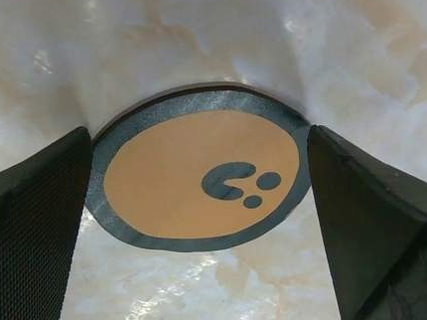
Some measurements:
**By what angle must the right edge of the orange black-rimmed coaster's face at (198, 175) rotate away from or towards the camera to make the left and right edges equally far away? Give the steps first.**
Normal (right, down, forward): x=0.12, y=0.65, z=-0.75
Result: Turn it towards the camera by 7 degrees

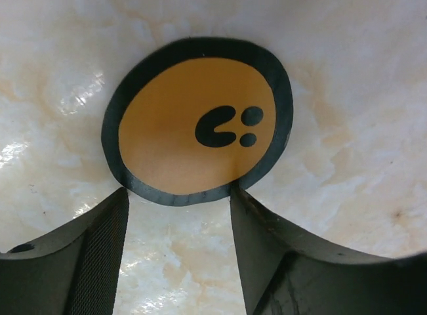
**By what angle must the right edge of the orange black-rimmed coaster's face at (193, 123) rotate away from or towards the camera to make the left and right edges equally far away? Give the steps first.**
Normal (right, down, forward): x=0.11, y=0.57, z=-0.82
Result: Turn it towards the camera by 4 degrees

